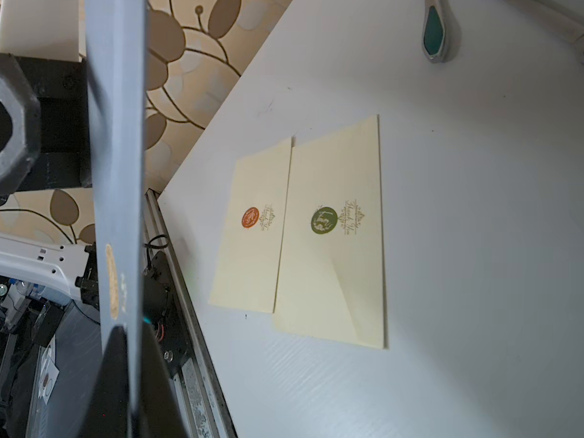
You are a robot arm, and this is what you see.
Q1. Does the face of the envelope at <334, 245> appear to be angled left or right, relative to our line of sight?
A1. Left.

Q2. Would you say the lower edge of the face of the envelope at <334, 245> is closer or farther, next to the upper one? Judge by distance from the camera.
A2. Closer.

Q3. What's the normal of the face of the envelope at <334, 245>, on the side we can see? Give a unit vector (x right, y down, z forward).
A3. x=-0.63, y=-0.39, z=-0.68

